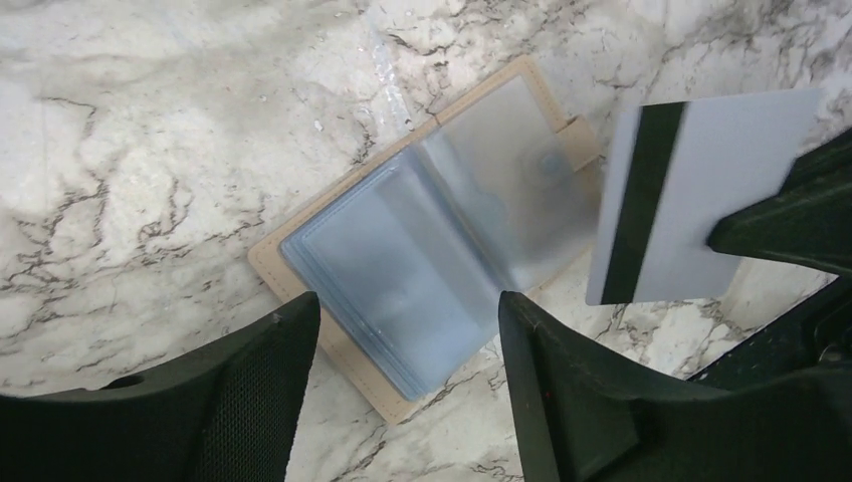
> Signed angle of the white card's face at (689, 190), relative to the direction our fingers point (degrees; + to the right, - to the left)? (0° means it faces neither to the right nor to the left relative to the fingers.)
-2
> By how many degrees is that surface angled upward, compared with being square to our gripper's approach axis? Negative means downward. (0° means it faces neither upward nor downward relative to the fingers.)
10
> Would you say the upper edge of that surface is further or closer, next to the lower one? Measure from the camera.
closer
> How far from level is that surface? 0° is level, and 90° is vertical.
39°
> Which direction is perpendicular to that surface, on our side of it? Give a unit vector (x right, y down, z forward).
[-0.03, 0.63, -0.78]
